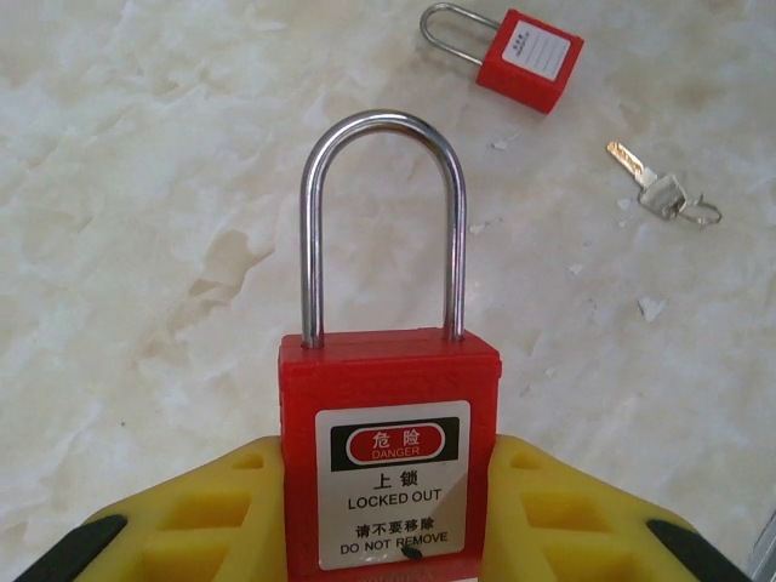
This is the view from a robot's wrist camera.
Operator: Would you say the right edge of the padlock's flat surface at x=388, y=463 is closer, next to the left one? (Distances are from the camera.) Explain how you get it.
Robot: Normal (right, down, forward): x=0.18, y=0.13, z=-0.97
Result: Nope.
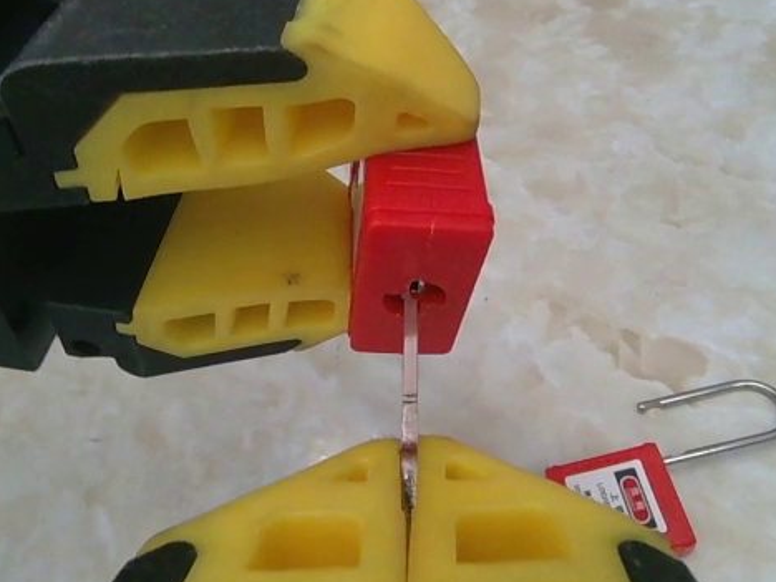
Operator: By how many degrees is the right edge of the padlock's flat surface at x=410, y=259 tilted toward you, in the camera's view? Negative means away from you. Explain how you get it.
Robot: Normal (right, down, forward): x=0.02, y=0.80, z=-0.59
Result: -4
